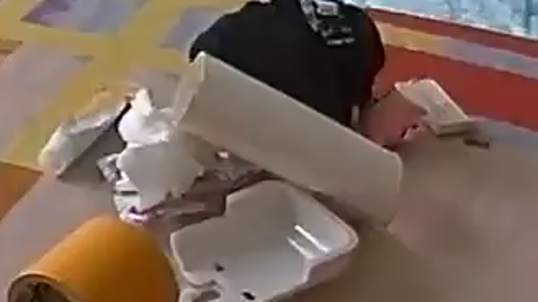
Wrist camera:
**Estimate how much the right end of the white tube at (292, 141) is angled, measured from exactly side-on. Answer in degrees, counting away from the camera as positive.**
13

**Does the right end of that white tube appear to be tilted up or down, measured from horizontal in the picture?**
down

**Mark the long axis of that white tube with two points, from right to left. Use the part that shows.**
(401, 200) and (181, 84)

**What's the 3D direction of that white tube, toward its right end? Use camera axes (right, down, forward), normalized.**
x=0.87, y=0.45, z=0.21

